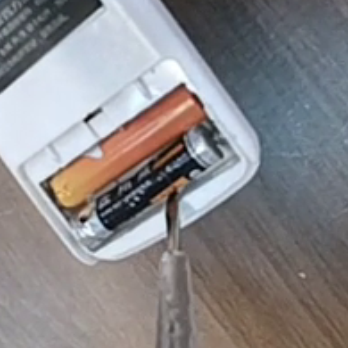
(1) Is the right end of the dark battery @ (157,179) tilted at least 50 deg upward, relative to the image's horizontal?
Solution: No
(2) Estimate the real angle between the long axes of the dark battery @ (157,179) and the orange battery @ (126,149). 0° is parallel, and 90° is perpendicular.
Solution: 3 deg
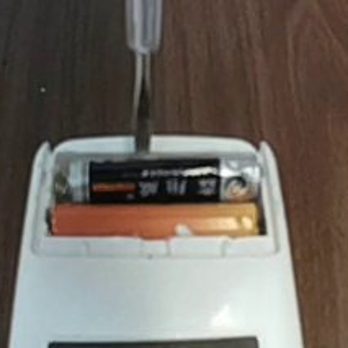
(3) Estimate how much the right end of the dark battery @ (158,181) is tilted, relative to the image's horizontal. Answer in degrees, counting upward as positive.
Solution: 0
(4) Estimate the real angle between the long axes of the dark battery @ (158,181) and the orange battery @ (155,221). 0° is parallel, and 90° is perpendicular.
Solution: 3 deg
